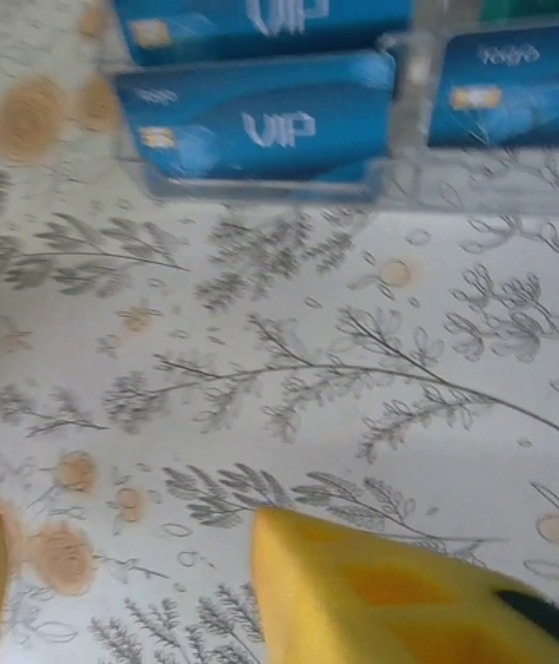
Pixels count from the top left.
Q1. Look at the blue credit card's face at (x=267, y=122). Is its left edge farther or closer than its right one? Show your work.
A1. Normal (right, down, forward): [-0.22, 0.81, -0.54]
Result: farther

